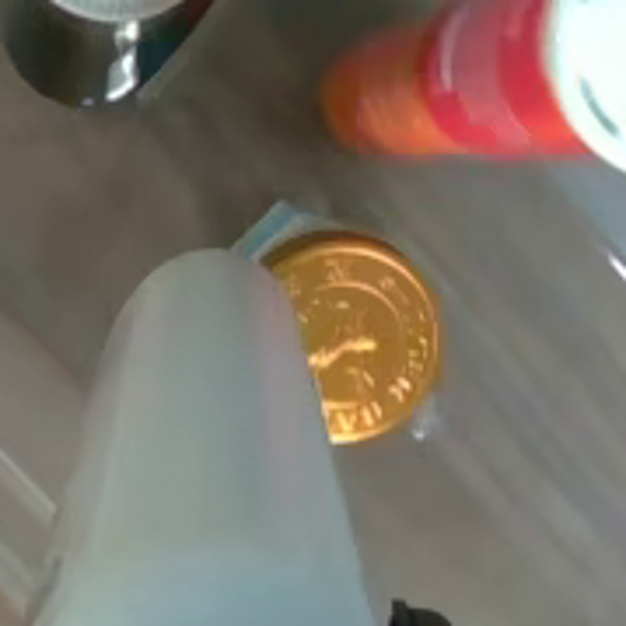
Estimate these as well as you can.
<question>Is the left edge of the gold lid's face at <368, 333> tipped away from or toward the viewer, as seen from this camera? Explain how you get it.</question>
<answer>Normal (right, down, forward): (0.22, 0.17, -0.96)
Result: toward</answer>
